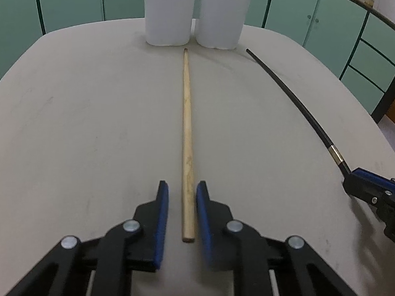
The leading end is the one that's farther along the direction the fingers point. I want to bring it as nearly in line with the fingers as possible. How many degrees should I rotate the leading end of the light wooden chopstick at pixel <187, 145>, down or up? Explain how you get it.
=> Ends: upper <185, 48>; lower <188, 242>
Axis, lower to upper (right, down, forward): (-0.04, -0.79, 0.62)
Fingers: (-0.09, -0.30, 0.95)
Result: Turn it down by 34 deg
